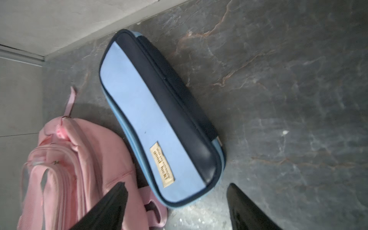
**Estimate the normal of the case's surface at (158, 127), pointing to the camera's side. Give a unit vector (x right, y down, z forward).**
[-0.51, 0.07, -0.86]

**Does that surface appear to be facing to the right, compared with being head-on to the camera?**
no

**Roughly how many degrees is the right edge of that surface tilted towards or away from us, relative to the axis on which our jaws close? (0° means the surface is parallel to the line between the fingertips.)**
towards us by 34 degrees

